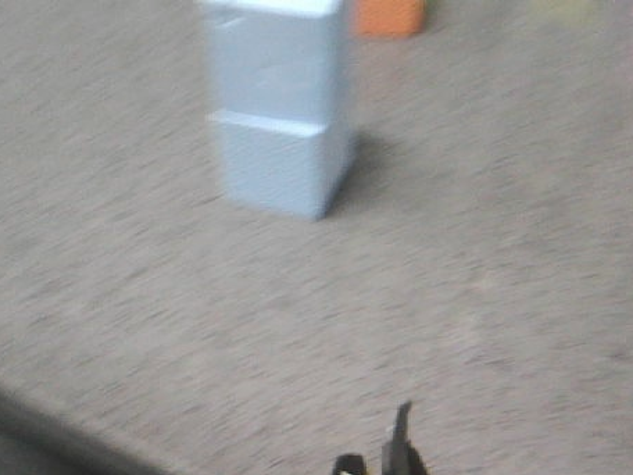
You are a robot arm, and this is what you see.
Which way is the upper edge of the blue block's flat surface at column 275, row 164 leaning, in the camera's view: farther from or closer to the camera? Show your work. Normal (right, down, forward): x=-0.35, y=0.64, z=-0.68
Result: closer to the camera
